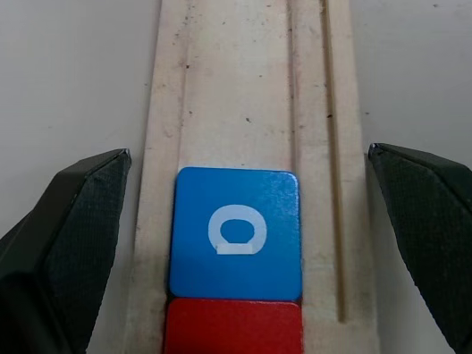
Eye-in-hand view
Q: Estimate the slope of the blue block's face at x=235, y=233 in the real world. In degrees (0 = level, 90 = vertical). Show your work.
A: Normal (right, down, forward): [0.07, -0.19, -0.98]
Up: [0.04, -0.19, -0.98]
Result: 2°
